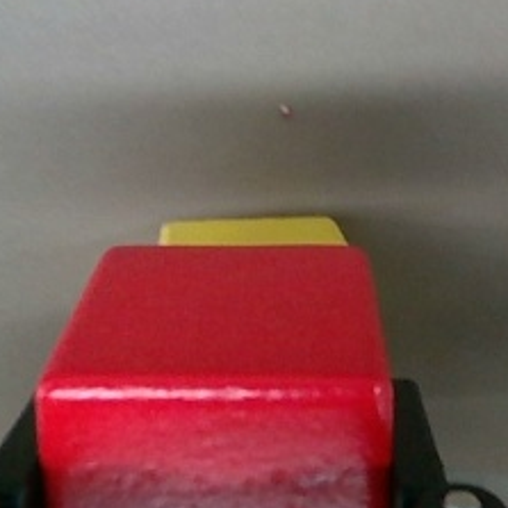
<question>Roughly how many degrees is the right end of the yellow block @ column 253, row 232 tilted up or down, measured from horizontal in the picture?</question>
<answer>up by 1°</answer>
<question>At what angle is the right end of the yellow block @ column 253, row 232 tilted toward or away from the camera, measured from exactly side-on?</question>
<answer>0°</answer>
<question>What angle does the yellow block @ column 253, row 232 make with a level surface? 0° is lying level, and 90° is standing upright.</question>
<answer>3°</answer>
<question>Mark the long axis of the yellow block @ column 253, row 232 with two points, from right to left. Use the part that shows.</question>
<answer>column 344, row 230 and column 160, row 233</answer>
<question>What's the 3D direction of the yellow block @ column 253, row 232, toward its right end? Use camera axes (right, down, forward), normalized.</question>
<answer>[1.00, -0.01, 0.00]</answer>
